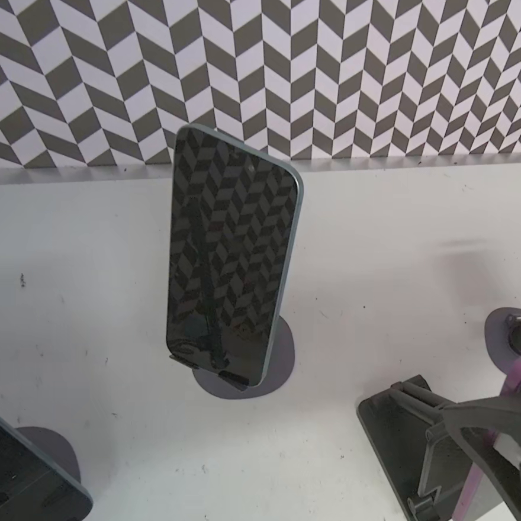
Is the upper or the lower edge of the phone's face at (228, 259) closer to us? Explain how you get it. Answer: Normal (right, down, forward): (-0.41, 0.34, -0.85)
Result: Upper
